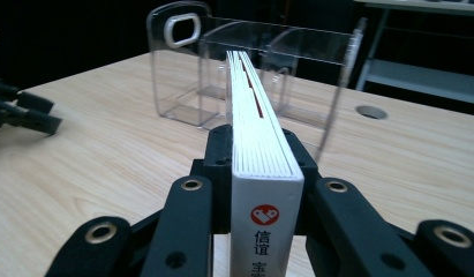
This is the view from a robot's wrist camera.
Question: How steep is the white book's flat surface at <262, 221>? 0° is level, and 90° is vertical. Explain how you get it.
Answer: Normal (right, down, forward): (0.05, 0.39, -0.92)
Up: (0.04, -0.83, -0.55)
Result: 79°

